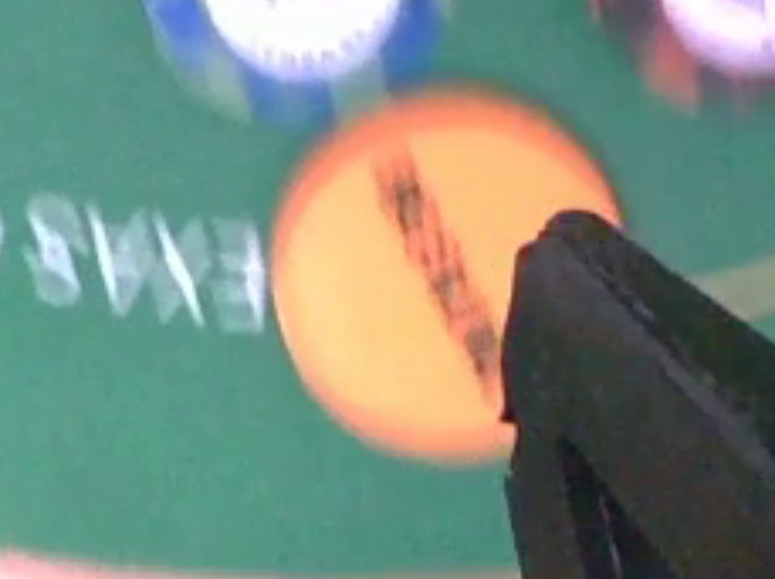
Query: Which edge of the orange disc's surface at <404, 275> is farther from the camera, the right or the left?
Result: right
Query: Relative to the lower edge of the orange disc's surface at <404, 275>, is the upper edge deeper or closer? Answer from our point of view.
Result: closer
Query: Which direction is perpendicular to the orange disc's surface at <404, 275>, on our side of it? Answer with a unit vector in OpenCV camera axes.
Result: x=0.15, y=0.42, z=-0.89
